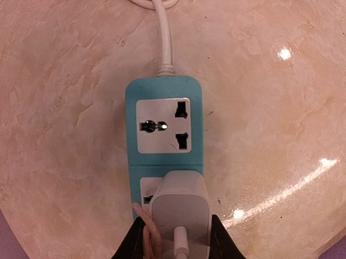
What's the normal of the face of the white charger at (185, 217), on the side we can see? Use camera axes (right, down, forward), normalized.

x=-0.08, y=0.02, z=-1.00

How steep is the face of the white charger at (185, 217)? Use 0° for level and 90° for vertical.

2 deg

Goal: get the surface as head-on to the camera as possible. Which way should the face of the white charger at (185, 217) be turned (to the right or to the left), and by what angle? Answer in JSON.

{"turn": "right", "degrees": 1}

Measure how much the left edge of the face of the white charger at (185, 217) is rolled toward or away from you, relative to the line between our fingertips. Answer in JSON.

{"direction": "away", "degrees": 4}

